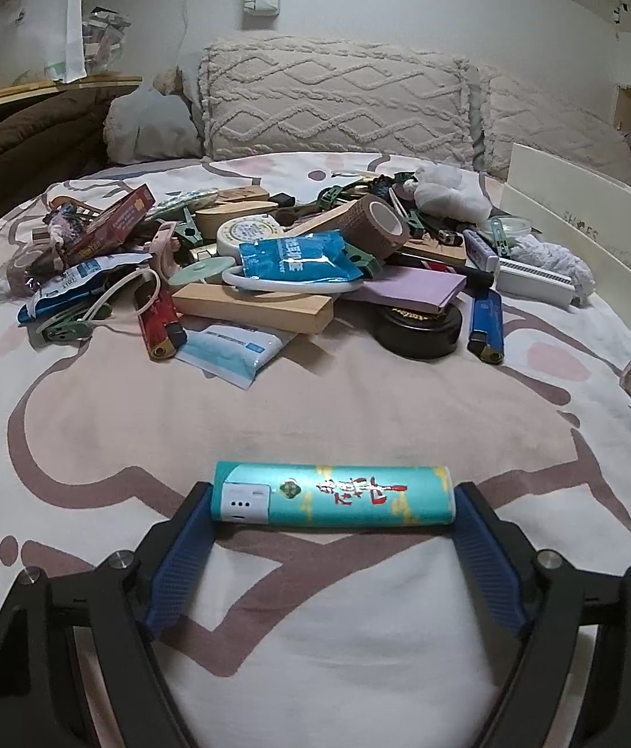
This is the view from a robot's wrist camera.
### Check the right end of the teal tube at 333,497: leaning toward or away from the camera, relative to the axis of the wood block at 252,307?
away from the camera

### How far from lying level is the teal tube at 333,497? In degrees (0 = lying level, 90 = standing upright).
0°

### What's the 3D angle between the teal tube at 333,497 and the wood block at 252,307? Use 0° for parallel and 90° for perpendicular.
27°

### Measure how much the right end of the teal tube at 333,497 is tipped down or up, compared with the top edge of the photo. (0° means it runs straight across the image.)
0°

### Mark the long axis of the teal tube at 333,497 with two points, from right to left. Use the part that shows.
455,493 and 212,493

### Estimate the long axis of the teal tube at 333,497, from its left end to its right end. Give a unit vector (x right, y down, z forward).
x=1.00, y=0.01, z=-0.02

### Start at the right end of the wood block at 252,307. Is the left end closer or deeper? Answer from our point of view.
deeper

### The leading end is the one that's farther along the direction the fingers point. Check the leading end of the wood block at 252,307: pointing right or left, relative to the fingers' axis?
left

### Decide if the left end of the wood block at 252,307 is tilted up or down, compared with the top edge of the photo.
up

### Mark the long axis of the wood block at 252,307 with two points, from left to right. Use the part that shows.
173,295 and 332,322

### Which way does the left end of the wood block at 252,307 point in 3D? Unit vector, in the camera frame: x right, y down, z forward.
x=-0.88, y=-0.24, z=0.41

